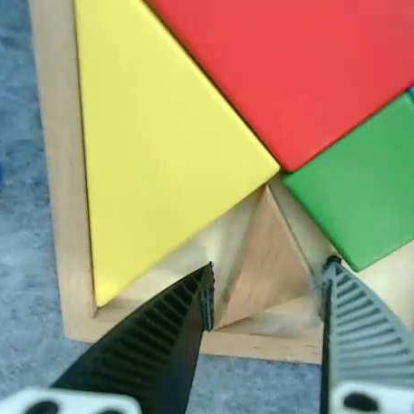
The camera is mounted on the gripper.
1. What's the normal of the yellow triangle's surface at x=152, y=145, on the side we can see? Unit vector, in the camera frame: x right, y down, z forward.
(-0.10, 0.37, -0.92)
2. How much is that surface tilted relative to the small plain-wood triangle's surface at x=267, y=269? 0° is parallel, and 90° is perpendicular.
1°
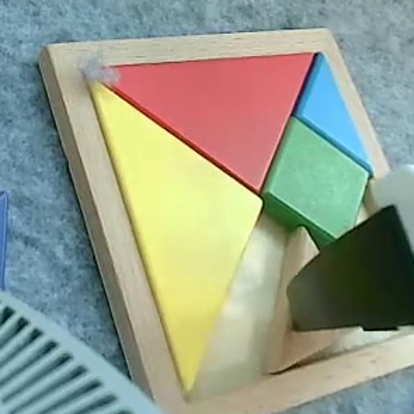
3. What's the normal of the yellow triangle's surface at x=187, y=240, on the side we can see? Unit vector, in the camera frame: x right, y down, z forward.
(0.56, -0.29, -0.77)
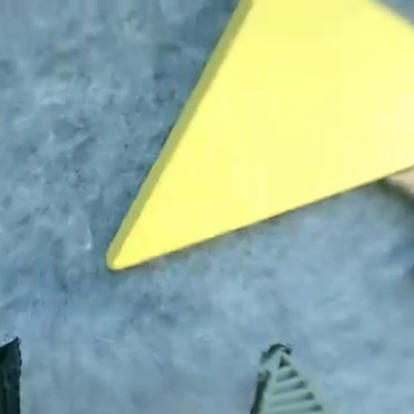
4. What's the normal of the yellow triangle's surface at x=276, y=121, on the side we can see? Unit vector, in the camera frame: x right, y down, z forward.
(0.32, 0.33, -0.89)
